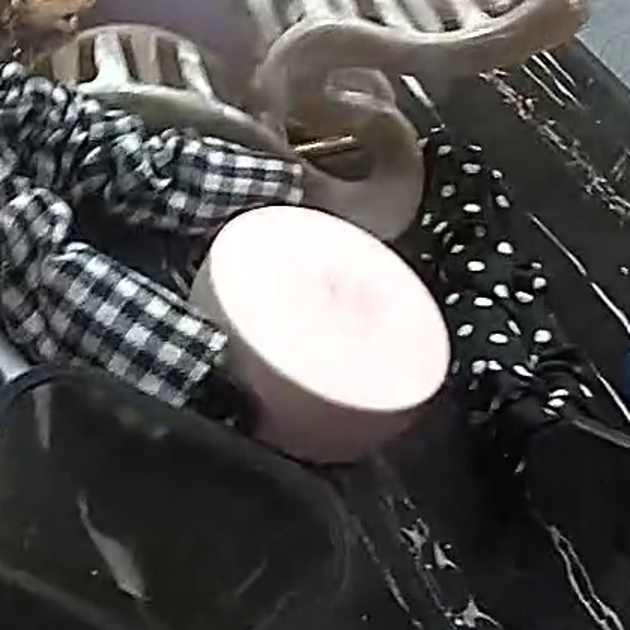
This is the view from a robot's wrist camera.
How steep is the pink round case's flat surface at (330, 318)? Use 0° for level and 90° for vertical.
1 degree
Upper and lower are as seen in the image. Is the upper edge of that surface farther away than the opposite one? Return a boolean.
true
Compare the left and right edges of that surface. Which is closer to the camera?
the left edge
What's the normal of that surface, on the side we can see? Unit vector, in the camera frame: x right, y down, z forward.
(0.44, -0.64, -0.63)
